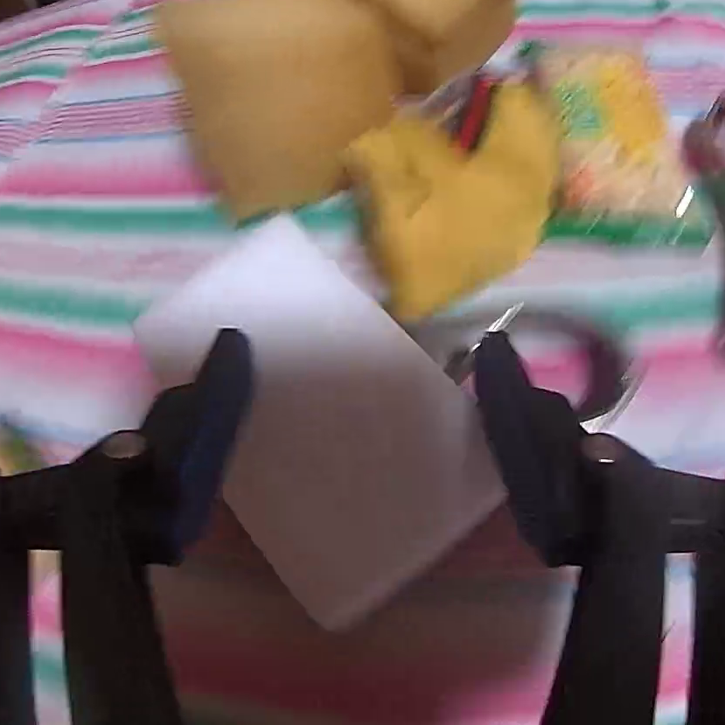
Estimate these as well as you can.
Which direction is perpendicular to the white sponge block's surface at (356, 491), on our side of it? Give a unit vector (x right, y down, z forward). x=-0.11, y=-0.15, z=-0.98
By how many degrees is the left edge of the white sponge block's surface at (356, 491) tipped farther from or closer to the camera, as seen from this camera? Farther from the camera by 7 degrees
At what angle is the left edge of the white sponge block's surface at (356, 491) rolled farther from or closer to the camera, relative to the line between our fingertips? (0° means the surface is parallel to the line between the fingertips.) Farther from the camera by 7 degrees
